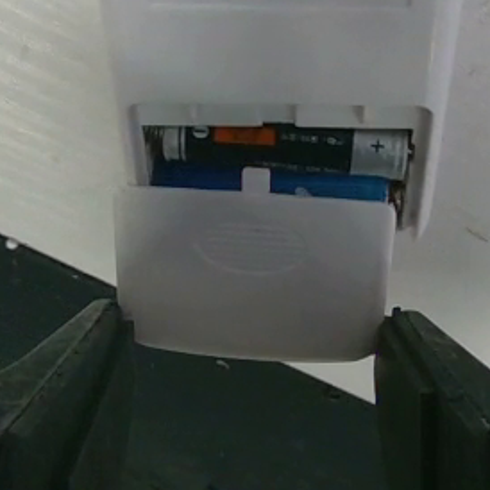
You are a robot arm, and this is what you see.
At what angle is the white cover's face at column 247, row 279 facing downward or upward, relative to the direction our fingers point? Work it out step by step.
Normal (right, down, forward): (-0.07, 0.48, -0.87)
Fingers: (0.02, -0.79, 0.62)
Result: 23° upward.

